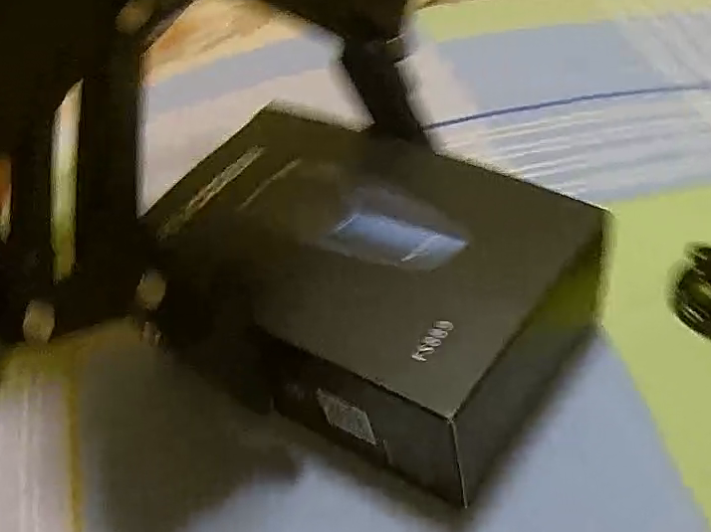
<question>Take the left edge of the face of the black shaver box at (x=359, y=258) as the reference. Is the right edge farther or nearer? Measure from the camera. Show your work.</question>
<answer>Normal (right, down, forward): [-0.16, -0.70, -0.70]
Result: nearer</answer>
